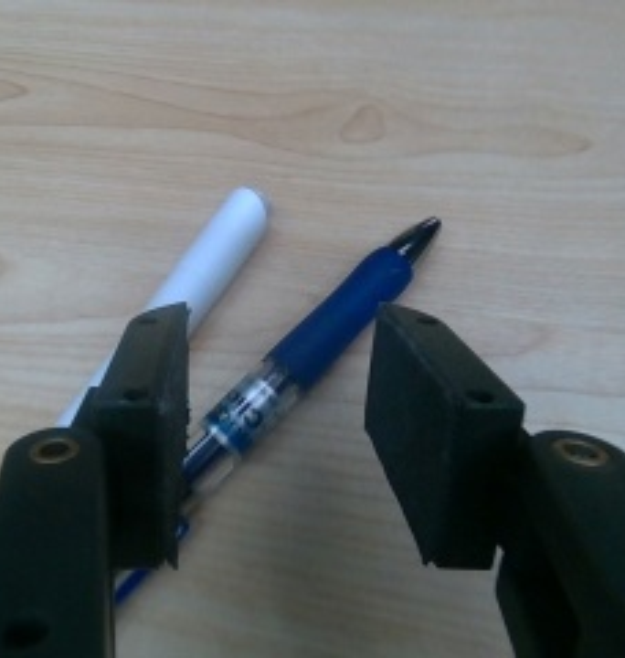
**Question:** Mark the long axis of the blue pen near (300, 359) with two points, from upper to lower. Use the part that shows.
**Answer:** (434, 217) and (170, 496)

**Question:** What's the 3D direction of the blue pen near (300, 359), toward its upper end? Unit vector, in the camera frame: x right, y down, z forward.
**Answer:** (0.65, -0.68, 0.34)

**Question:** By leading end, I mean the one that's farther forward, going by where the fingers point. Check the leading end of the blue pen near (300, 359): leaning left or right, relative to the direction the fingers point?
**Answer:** Right

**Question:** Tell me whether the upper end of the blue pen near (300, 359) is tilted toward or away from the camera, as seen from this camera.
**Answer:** Away

